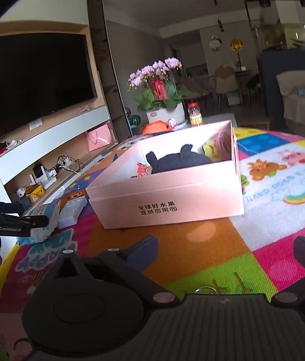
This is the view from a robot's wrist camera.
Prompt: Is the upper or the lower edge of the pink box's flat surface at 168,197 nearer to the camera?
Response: upper

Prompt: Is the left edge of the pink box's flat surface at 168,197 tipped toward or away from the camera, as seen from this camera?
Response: away

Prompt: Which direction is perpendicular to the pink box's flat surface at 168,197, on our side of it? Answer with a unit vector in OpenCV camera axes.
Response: [-0.33, 0.45, -0.83]

